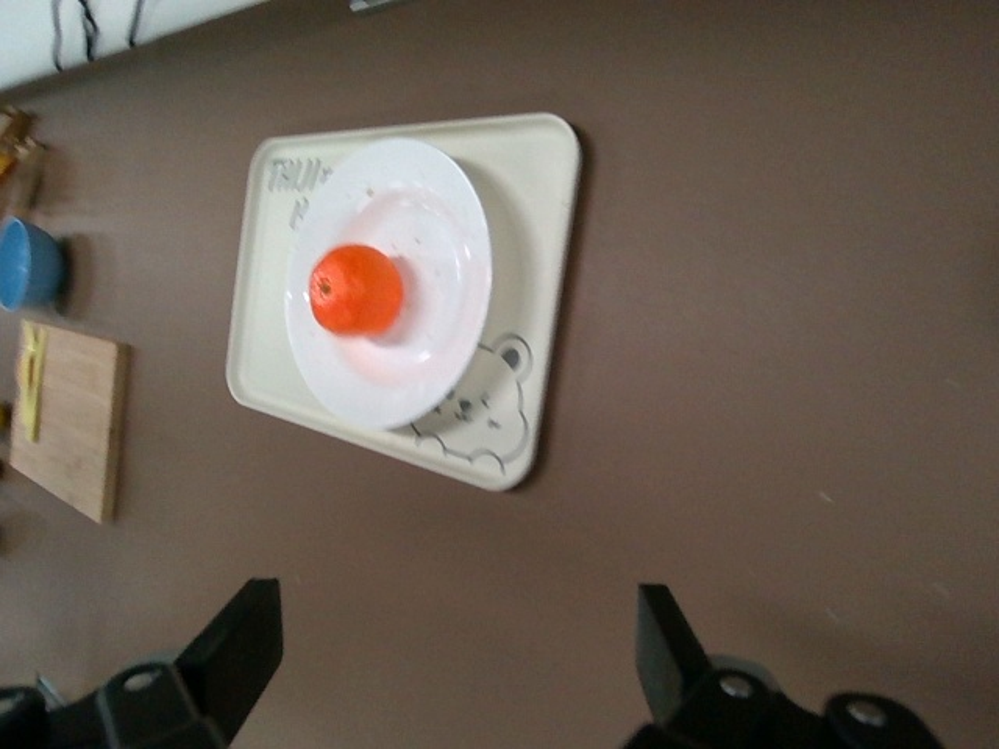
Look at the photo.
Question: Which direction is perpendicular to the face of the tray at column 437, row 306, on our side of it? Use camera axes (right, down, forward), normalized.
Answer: [-0.56, -0.03, -0.82]

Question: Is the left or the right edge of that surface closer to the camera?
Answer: the right edge

